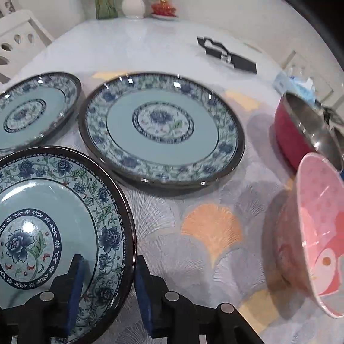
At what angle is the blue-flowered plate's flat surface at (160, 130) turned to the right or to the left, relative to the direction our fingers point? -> 10° to the left
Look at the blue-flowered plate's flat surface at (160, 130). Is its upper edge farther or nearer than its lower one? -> farther
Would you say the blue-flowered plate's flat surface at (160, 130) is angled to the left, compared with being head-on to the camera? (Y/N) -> N
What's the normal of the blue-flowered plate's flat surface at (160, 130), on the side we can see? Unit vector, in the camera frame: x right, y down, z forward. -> x=0.19, y=-0.49, z=-0.85
